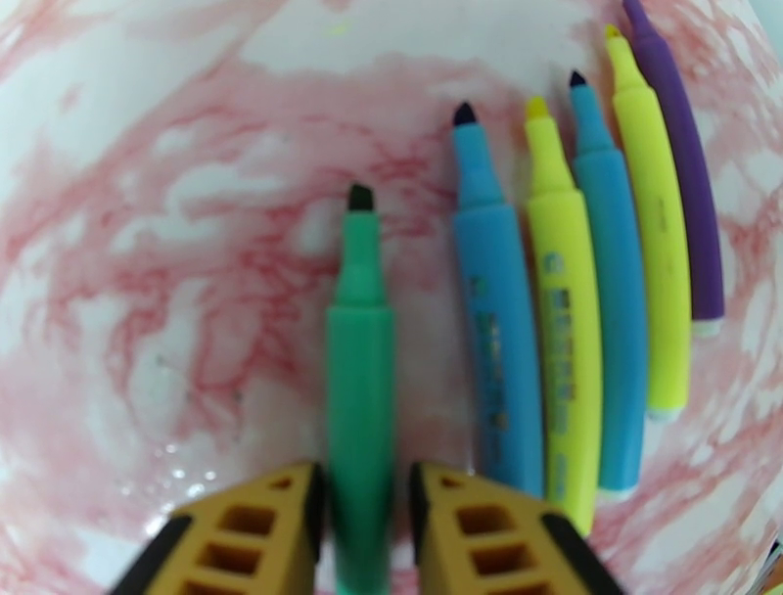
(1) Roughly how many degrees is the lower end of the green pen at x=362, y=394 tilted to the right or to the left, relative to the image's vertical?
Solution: 0°
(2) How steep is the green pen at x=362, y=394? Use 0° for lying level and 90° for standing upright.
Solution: 3°
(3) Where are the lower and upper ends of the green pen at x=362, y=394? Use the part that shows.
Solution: x=363, y=594 and x=362, y=184
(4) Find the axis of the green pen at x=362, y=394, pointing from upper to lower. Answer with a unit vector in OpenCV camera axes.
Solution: (0.00, 1.00, 0.00)
